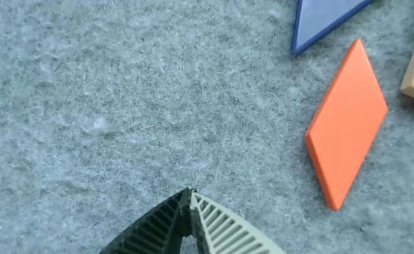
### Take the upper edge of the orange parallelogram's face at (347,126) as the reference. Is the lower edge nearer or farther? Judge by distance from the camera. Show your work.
Normal (right, down, forward): (-0.05, -0.18, -0.98)
Result: nearer

